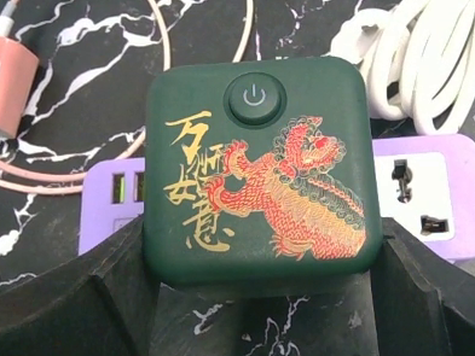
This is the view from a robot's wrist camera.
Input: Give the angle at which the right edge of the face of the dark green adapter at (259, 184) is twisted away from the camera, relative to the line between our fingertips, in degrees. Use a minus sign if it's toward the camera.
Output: -1
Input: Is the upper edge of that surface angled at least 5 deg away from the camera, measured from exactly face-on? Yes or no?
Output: Yes.
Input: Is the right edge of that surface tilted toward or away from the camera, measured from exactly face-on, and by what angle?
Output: Toward the camera by 4 deg.
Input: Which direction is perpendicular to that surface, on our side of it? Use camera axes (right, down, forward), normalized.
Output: [-0.11, -0.30, -0.95]
